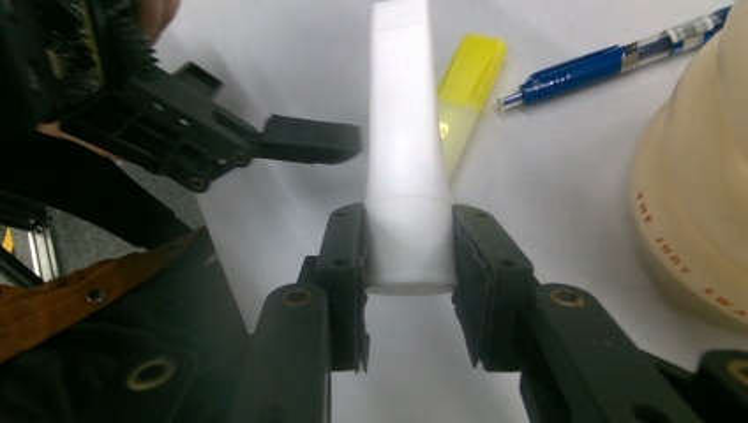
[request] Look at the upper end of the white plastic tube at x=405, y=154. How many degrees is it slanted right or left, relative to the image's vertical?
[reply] 3 degrees left.
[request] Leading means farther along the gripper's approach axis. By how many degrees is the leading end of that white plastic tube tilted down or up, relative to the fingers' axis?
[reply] 54 degrees up.
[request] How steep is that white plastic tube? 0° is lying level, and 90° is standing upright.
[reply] 1 degree.
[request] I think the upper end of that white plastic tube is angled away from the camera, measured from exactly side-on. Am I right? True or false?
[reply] True.
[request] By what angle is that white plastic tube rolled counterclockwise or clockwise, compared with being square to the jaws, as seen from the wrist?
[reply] 1 degree counterclockwise.
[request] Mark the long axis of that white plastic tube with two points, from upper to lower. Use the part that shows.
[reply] x=397, y=0 and x=411, y=294
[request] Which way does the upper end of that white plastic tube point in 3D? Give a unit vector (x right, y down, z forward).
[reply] (-0.02, -0.95, 0.31)
